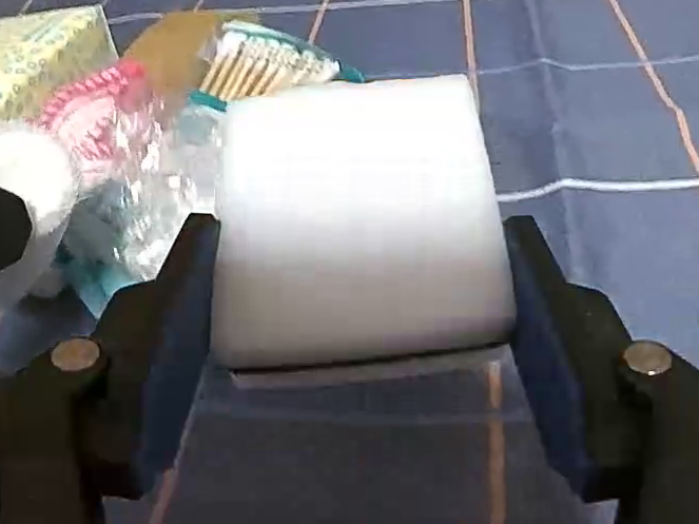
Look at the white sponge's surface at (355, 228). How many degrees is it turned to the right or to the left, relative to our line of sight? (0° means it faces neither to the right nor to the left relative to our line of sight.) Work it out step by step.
Normal (right, down, forward): x=-0.13, y=-0.38, z=-0.92
Result: 8° left.

